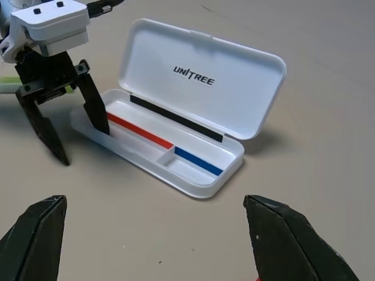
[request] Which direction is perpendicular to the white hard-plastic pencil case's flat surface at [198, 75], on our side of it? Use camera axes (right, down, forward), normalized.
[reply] (-0.47, 0.03, -0.88)
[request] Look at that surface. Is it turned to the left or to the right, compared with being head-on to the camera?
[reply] Left.
